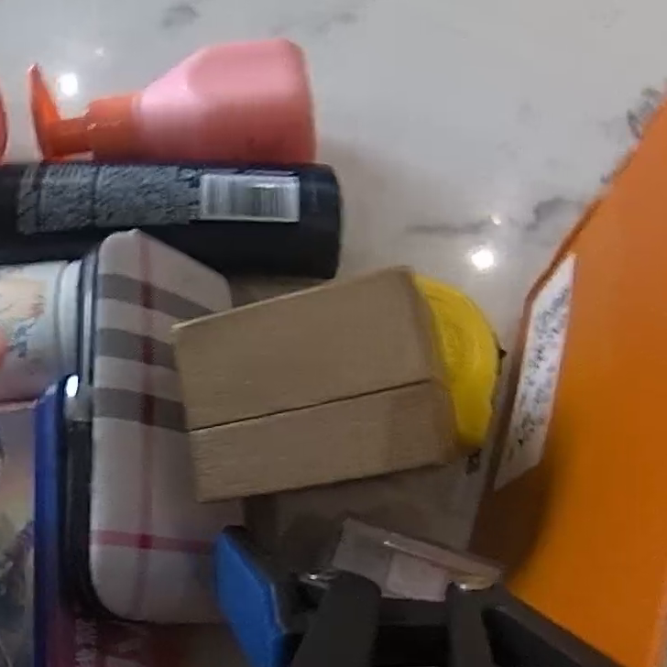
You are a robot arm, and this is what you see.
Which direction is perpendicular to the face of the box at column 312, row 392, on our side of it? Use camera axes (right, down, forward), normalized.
[-0.19, -0.13, -0.97]
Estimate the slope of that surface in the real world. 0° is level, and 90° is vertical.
28°
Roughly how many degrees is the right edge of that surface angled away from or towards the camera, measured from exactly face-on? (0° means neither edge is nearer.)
Towards the camera by 13°
